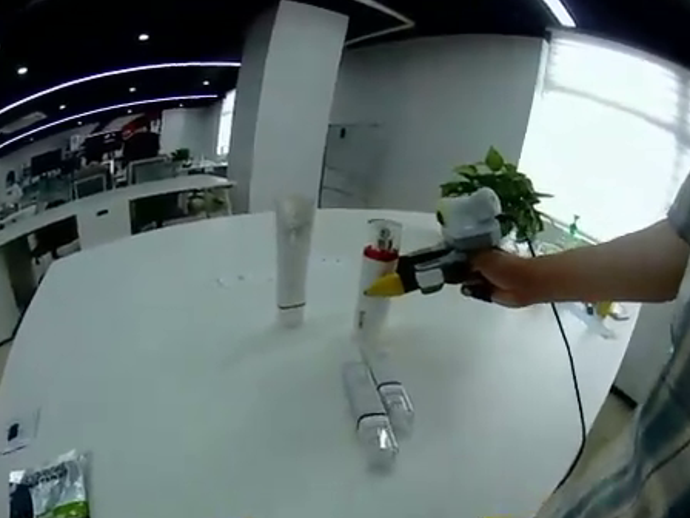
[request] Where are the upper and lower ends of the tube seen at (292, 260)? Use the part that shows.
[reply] (298, 196) and (289, 326)
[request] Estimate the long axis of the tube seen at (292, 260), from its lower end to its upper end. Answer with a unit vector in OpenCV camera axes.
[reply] x=0.12, y=-0.97, z=-0.23
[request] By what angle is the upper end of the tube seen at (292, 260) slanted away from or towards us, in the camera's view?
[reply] Towards by 15 deg.
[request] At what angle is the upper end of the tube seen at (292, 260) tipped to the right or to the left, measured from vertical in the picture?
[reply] Right by 4 deg.
